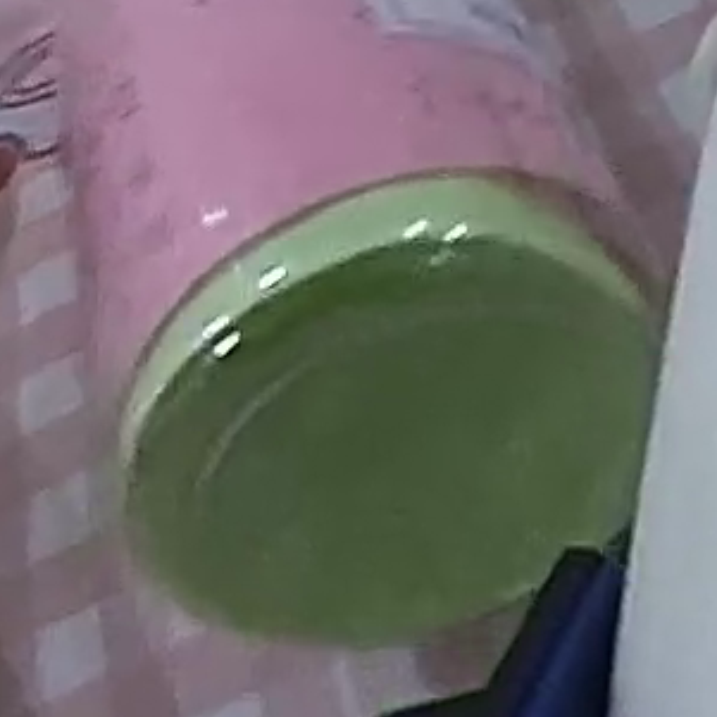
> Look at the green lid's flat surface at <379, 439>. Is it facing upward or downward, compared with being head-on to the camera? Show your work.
Normal (right, down, forward): x=0.20, y=0.68, z=-0.71
Result: downward
